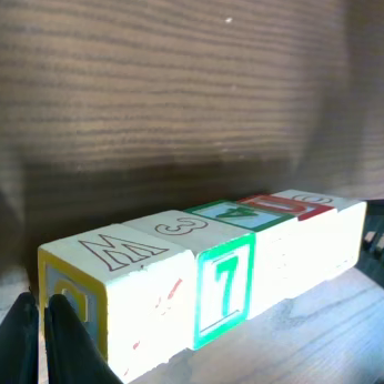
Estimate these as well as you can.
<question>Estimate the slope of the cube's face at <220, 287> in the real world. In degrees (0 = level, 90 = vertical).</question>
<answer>1°.</answer>
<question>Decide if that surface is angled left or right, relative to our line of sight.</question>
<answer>Right.</answer>
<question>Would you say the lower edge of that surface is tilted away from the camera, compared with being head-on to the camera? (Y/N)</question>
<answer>Y</answer>
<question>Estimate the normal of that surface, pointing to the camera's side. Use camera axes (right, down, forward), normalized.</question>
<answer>[0.79, 0.17, -0.59]</answer>
